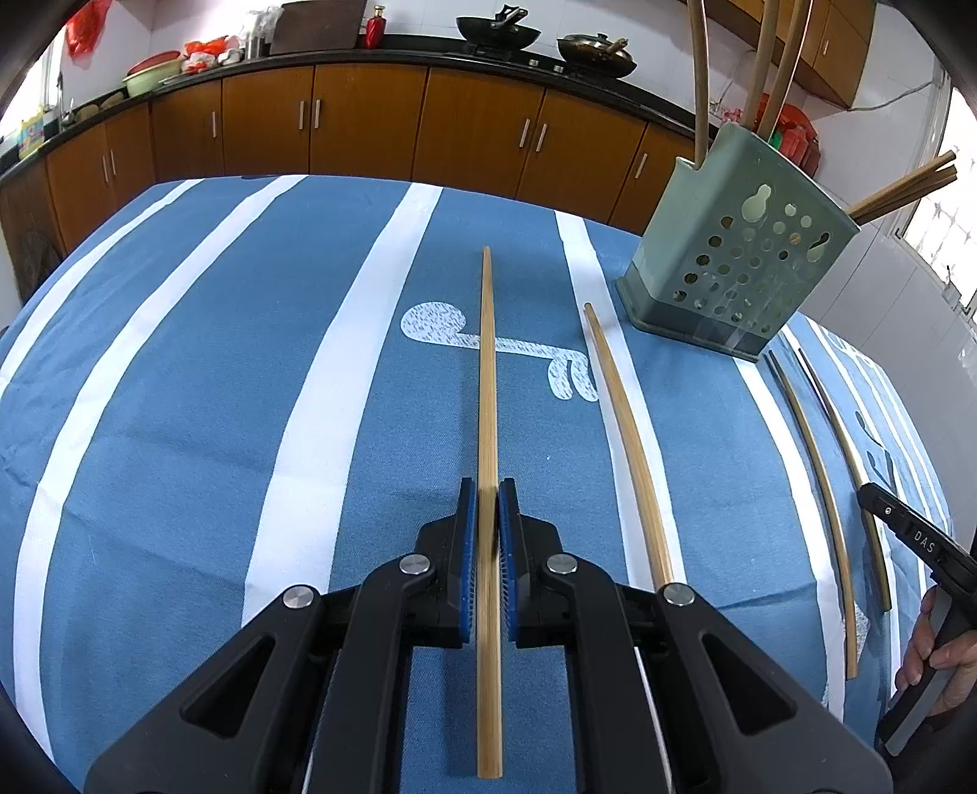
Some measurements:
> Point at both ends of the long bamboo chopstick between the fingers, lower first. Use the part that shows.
(x=487, y=779) and (x=487, y=247)
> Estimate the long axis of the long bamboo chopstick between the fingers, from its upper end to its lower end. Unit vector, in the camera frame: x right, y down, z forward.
[0.00, 0.77, -0.64]
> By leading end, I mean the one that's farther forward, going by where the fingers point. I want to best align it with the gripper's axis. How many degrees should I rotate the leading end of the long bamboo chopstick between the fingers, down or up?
Turn it 35° down.
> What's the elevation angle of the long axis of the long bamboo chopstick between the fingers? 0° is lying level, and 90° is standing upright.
1°.
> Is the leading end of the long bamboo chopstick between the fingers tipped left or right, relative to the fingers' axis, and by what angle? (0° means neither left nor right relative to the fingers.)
0°.
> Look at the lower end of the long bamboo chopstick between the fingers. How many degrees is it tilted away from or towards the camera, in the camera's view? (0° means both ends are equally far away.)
38° towards the camera.
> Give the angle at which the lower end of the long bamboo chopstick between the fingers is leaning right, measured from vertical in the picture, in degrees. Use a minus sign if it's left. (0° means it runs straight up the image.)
0
